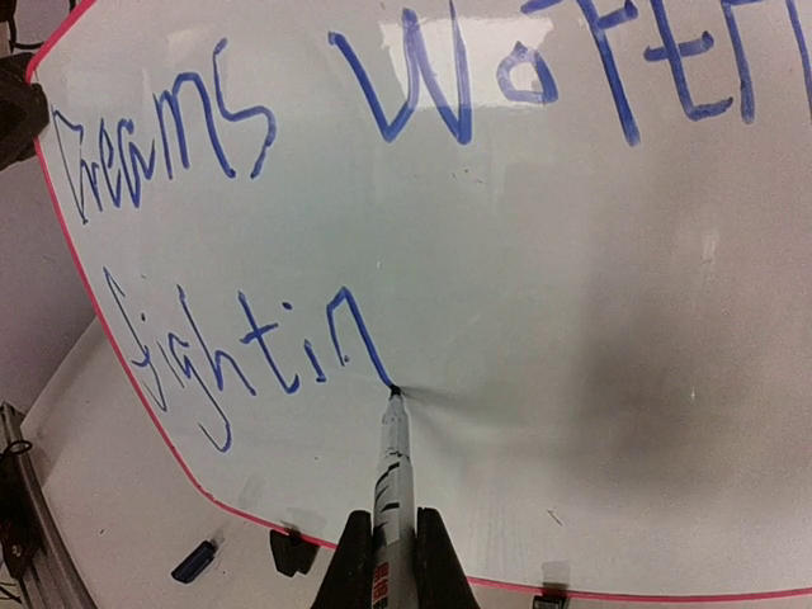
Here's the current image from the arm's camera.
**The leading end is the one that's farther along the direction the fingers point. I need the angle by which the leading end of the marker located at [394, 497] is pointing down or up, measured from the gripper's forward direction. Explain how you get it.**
Ends: upper [395, 386]; lower [393, 608]
Axis, lower to upper (right, down, forward): [-0.02, -0.30, 0.95]
Fingers: [-0.02, -0.44, 0.90]
Result: Down by 9 deg

